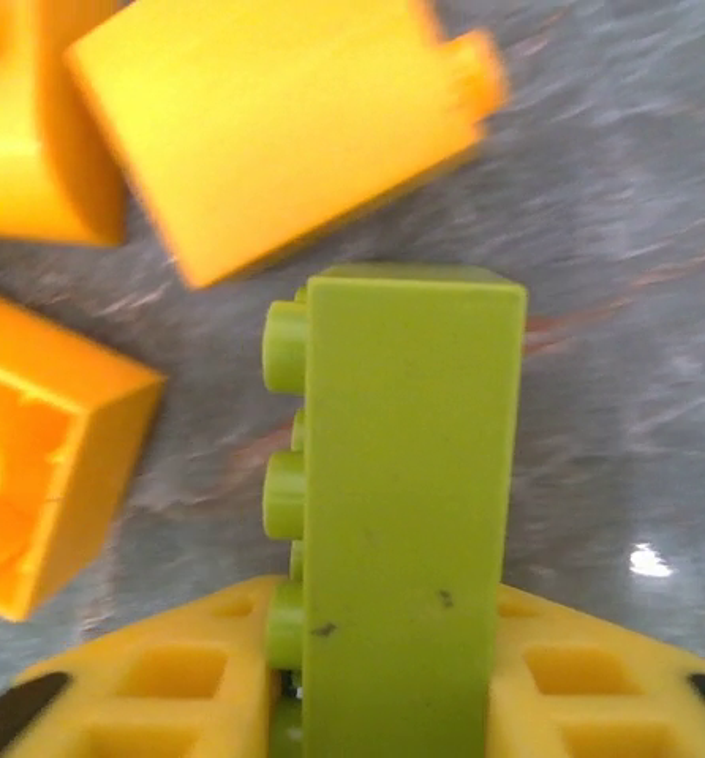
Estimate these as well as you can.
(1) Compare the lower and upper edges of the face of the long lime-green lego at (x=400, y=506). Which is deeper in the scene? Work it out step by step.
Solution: Normal (right, down, forward): x=-0.09, y=0.21, z=-0.97
Result: lower
